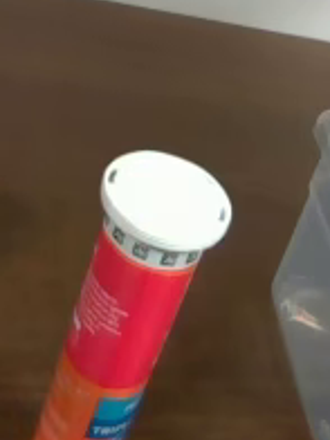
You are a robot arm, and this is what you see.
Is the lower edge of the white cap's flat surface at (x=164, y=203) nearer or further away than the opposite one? nearer
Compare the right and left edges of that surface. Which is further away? the right edge
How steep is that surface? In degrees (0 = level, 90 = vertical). 8 deg
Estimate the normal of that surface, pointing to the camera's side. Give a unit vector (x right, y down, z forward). (0.20, -0.68, -0.71)
